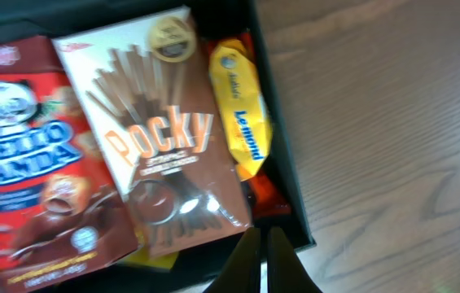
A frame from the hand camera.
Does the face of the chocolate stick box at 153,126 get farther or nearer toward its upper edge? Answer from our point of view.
Nearer.
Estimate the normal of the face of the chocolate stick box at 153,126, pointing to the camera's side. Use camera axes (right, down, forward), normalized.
x=-0.01, y=0.21, z=-0.98
